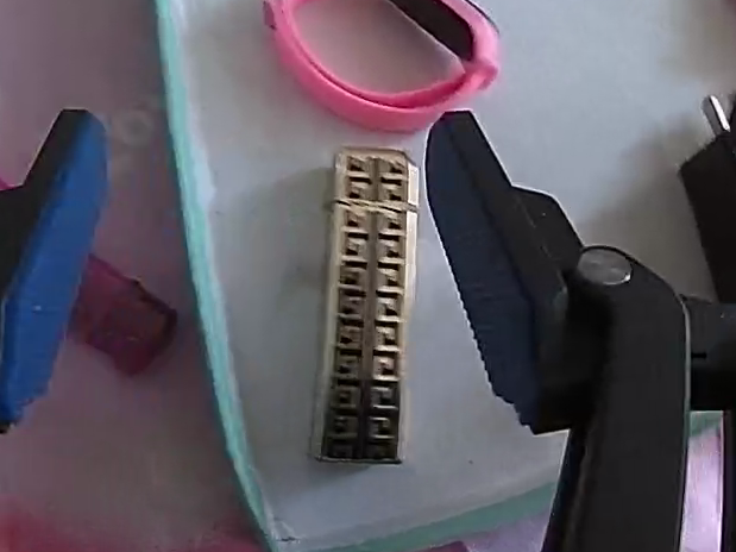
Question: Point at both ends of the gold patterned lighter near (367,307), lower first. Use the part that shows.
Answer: (350,463) and (379,150)

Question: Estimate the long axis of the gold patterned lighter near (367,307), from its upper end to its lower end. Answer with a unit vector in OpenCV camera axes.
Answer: x=-0.07, y=0.98, z=-0.20

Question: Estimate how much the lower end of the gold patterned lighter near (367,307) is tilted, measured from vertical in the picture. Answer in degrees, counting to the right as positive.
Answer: -5

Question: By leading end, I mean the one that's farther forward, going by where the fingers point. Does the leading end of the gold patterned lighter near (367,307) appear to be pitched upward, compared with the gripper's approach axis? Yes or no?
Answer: Yes

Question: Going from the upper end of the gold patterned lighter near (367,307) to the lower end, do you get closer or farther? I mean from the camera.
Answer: Closer

